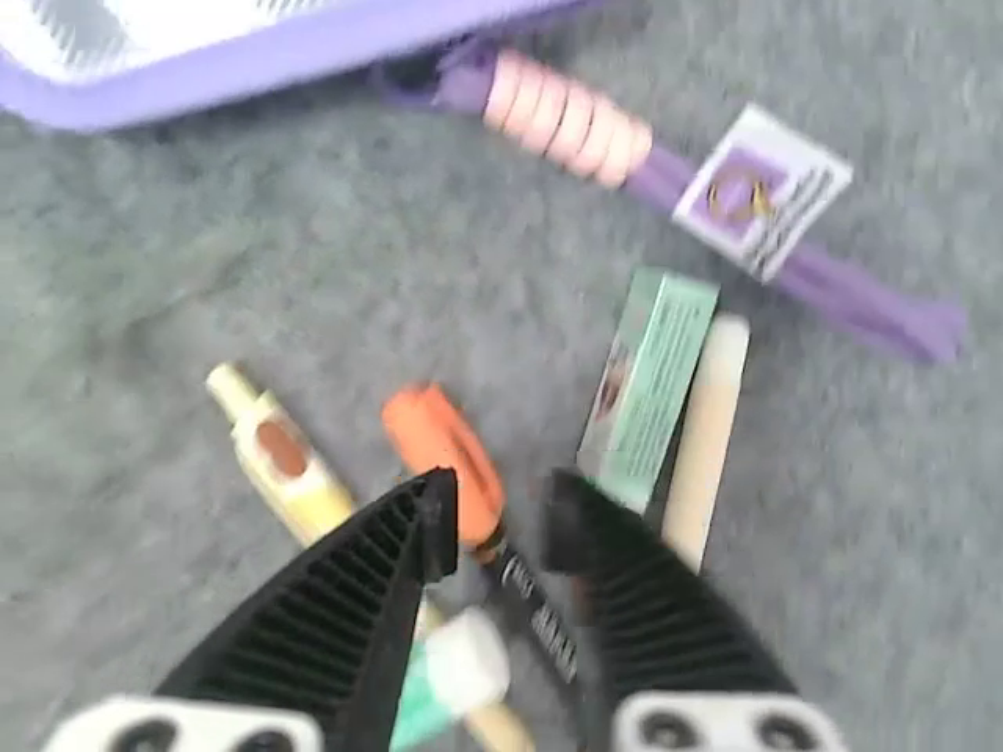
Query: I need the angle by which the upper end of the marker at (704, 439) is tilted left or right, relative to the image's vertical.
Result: right by 13°
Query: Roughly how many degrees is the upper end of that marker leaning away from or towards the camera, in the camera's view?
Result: towards by 11°
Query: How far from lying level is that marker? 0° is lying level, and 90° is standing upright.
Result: 1°
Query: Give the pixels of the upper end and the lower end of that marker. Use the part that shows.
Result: (732, 314) and (676, 565)
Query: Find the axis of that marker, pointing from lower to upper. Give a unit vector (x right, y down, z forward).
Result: (0.17, -0.97, -0.15)
